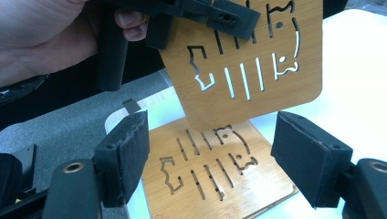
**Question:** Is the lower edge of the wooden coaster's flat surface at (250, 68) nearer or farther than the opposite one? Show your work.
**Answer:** Normal (right, down, forward): (0.01, 0.53, -0.85)
Result: farther

